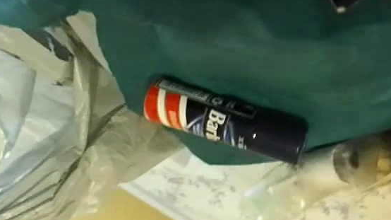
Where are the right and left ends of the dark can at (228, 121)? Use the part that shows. (304, 146) and (145, 95)
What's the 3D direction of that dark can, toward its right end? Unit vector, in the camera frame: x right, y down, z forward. (0.92, 0.29, -0.25)
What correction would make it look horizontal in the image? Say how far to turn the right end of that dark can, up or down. Turn it 18° up
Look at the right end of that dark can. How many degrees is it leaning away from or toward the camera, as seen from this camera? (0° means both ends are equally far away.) 11° toward
